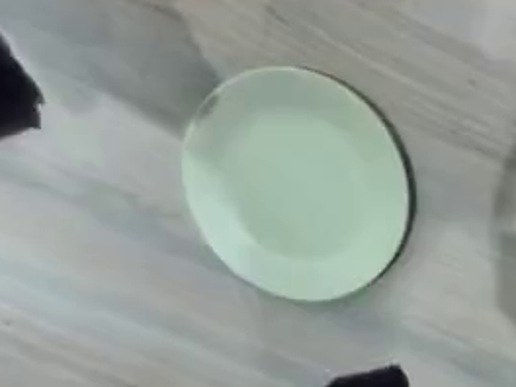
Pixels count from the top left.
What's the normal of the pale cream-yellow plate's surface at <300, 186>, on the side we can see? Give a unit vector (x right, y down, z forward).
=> x=-0.49, y=0.14, z=-0.86
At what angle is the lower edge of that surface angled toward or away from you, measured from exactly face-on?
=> 8 degrees away from me.
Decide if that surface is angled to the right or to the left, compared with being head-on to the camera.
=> To the left.
